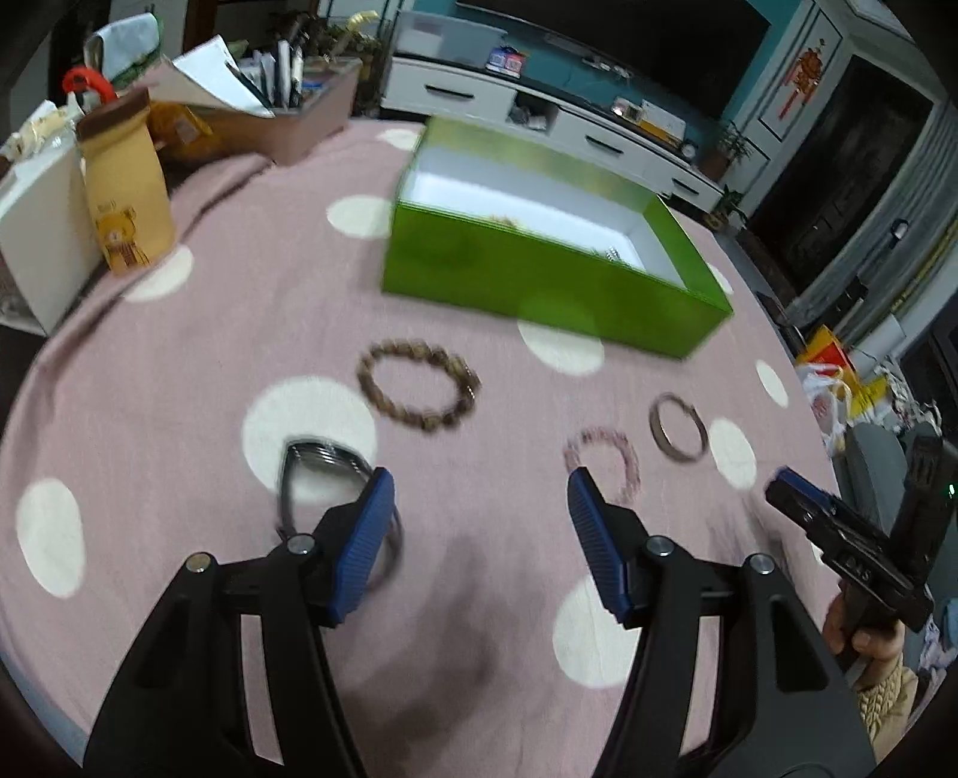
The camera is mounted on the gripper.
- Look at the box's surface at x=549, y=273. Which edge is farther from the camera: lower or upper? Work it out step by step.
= Normal (right, down, forward): x=0.00, y=0.85, z=-0.53
Result: Lower.
